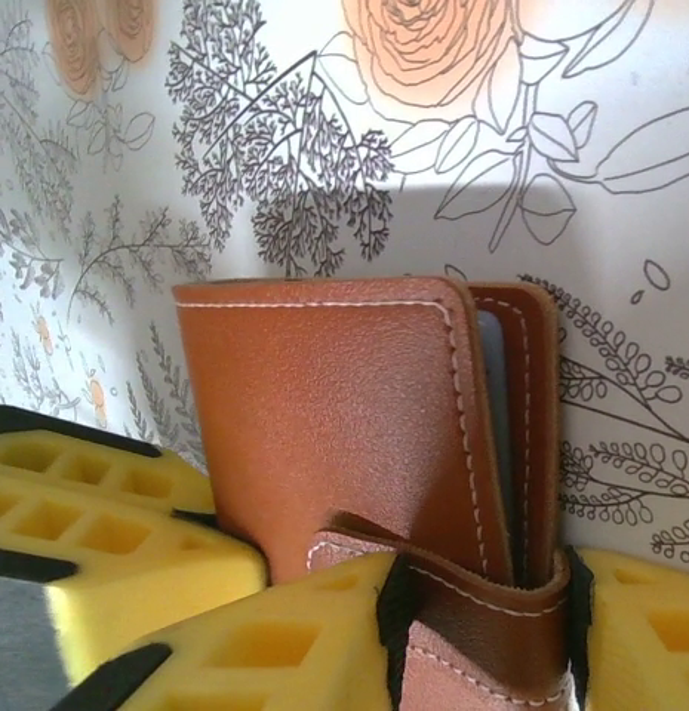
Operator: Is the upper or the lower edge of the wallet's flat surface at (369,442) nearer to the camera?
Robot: the upper edge
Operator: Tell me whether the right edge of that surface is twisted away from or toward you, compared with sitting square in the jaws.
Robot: toward me
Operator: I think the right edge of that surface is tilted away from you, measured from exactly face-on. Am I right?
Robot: nope
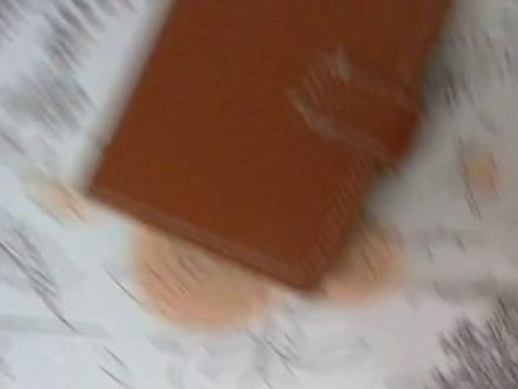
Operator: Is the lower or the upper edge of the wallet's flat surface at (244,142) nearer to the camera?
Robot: the lower edge
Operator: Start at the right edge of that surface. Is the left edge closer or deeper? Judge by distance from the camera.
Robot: deeper
